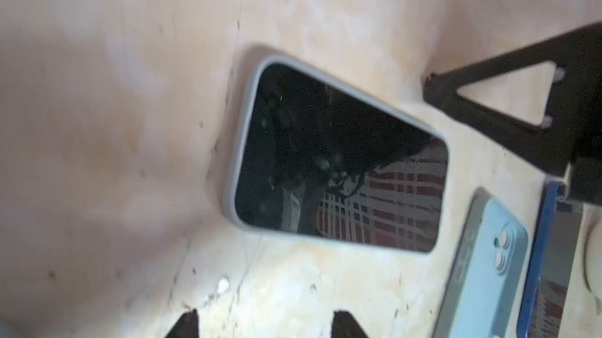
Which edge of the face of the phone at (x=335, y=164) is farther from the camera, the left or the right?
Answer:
The right edge.
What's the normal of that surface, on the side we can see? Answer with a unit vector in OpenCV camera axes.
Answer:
[0.59, 0.07, -0.81]
